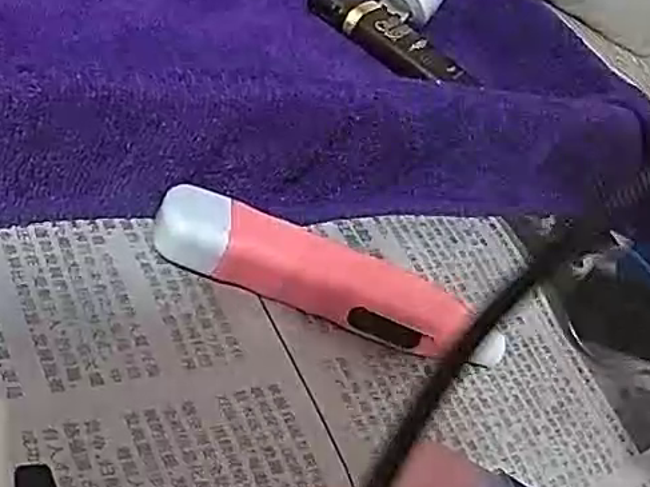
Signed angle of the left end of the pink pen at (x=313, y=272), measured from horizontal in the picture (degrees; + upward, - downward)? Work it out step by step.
Ends: left (x=160, y=208); right (x=463, y=340)
Result: 24
